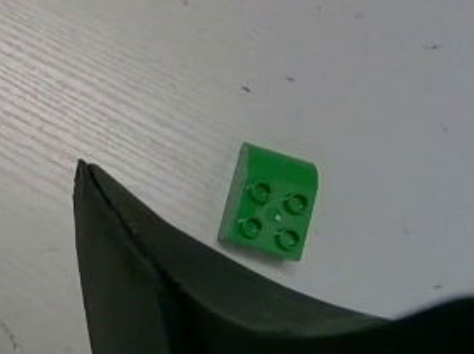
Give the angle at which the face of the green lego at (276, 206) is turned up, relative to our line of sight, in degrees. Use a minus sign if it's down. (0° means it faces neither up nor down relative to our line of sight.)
6
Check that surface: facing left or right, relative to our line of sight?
right
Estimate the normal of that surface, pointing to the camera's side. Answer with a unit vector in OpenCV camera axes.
[0.21, -0.13, -0.97]
